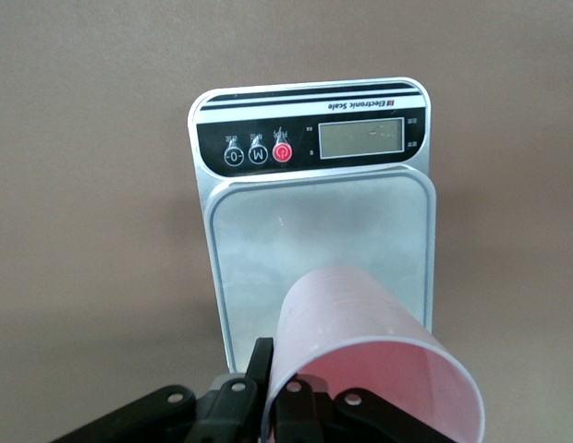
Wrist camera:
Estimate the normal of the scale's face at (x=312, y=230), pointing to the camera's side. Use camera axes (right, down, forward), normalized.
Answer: (0.10, 0.27, -0.96)
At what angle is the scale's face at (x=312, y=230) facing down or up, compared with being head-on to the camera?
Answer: 17 degrees down
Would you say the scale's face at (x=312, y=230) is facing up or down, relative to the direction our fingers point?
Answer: down
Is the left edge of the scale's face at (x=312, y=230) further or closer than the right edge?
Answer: closer
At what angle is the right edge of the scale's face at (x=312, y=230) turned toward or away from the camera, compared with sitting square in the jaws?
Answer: 7 degrees away from the camera
